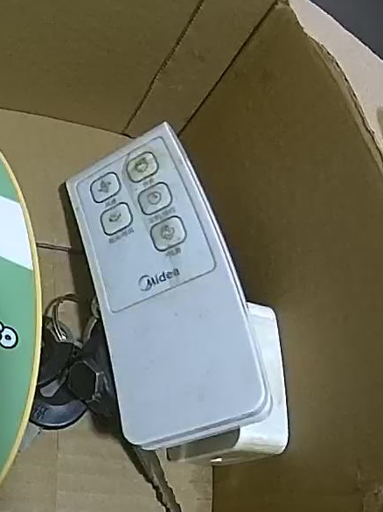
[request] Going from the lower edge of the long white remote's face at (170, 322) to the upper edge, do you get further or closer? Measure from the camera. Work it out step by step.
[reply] Normal (right, down, forward): x=-0.23, y=-0.40, z=-0.89
Result: Further
